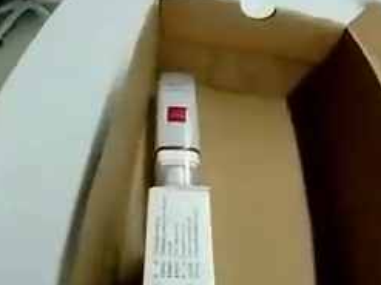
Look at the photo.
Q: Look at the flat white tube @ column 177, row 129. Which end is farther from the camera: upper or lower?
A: The upper end.
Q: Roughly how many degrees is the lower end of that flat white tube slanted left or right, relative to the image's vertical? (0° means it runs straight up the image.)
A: Left by 1°.
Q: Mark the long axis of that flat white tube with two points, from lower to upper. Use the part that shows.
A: column 176, row 185 and column 178, row 73
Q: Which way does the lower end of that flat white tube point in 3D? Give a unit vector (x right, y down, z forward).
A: (0.01, 0.79, -0.61)
